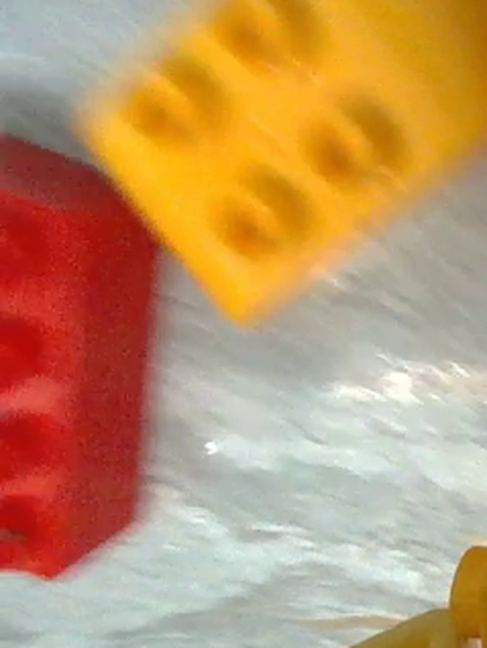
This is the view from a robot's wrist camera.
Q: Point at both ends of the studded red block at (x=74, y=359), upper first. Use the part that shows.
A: (x=78, y=147) and (x=70, y=573)
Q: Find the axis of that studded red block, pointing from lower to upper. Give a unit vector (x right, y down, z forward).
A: [0.10, -0.89, -0.44]
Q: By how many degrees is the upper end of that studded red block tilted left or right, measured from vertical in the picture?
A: Right by 1 degree
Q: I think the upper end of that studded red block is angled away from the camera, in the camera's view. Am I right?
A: No
